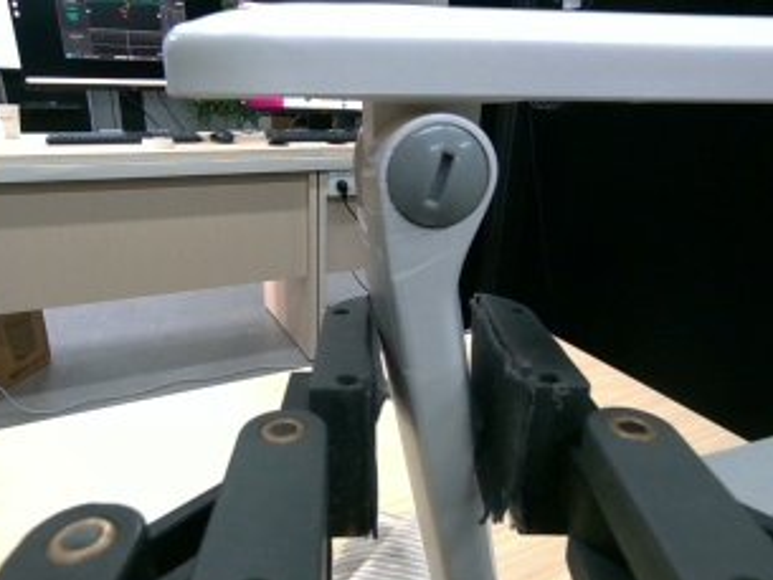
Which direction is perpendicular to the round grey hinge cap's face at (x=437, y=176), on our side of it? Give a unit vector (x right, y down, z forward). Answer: x=0.14, y=0.41, z=-0.90
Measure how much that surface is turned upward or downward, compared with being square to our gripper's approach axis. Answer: Down by 8 degrees.
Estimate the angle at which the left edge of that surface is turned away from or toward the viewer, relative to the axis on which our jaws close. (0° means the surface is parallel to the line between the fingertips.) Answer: Toward by 8 degrees.
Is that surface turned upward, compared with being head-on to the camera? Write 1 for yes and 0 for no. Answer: 0
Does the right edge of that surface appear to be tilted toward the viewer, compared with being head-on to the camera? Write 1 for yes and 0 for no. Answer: 0
